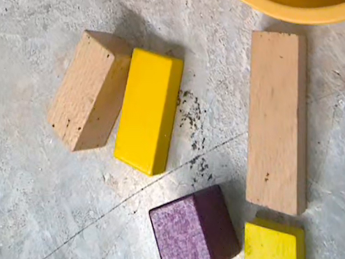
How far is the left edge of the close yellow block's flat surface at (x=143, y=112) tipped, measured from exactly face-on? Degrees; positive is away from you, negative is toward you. 28
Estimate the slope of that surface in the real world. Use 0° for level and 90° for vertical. 4 degrees.
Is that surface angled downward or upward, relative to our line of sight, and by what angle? 3 degrees downward.
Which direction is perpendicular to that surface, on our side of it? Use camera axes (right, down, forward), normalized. [-0.41, 0.08, -0.91]
